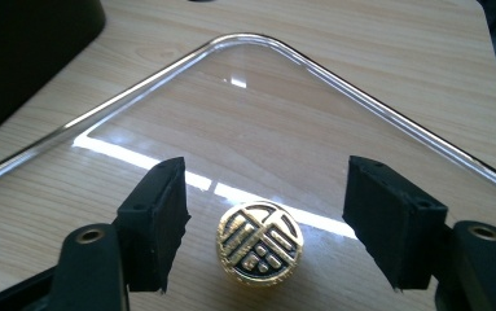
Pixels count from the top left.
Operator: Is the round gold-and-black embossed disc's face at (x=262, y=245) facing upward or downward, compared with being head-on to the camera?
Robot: upward
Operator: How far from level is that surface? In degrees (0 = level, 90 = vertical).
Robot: 6 degrees
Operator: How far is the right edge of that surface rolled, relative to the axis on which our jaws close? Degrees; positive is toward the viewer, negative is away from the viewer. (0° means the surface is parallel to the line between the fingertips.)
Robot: 1
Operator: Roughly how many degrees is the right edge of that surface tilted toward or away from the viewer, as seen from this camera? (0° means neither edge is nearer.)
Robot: away from the viewer by 3 degrees
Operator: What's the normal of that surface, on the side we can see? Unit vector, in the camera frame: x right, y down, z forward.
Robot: (0.00, -0.46, -0.89)
